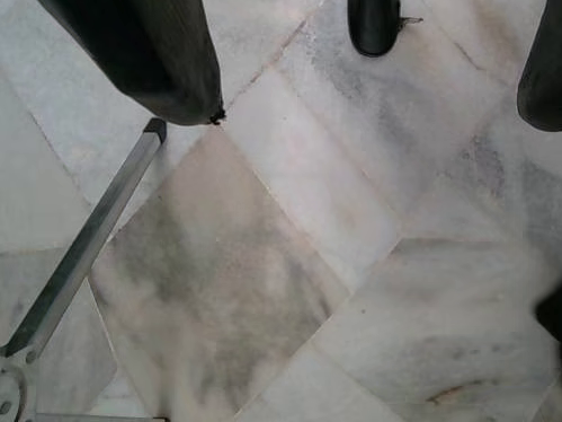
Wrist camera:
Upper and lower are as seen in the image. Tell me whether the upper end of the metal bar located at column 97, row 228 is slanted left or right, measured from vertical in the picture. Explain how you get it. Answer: Ends: upper column 162, row 120; lower column 17, row 359
Result: Right.
